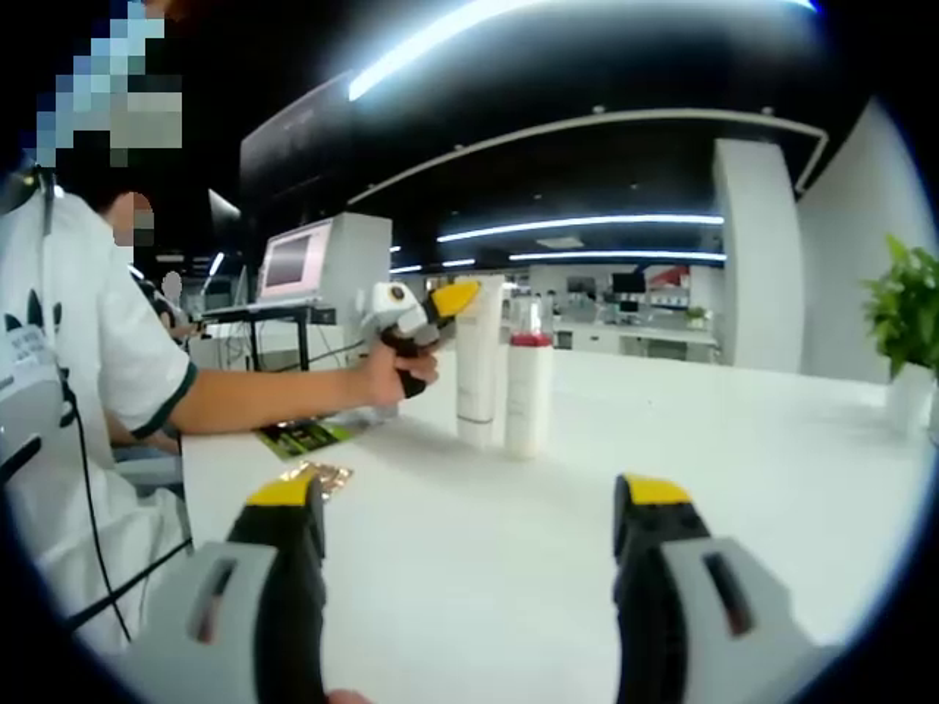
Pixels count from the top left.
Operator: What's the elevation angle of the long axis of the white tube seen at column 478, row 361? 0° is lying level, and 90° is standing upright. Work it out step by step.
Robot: Ends: upper column 485, row 274; lower column 470, row 447
Axis, lower to upper (right, down, forward): [0.08, -0.96, -0.26]
Up: [0.01, -0.99, -0.14]
Result: 82 degrees
